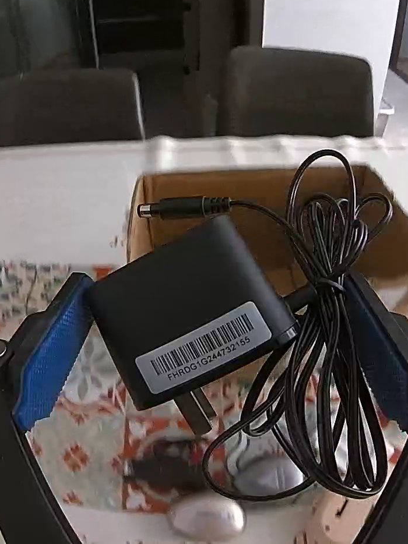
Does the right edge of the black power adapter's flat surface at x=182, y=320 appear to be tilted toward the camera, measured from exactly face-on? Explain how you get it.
Normal (right, down, forward): (-0.17, -0.13, -0.98)
Result: Yes
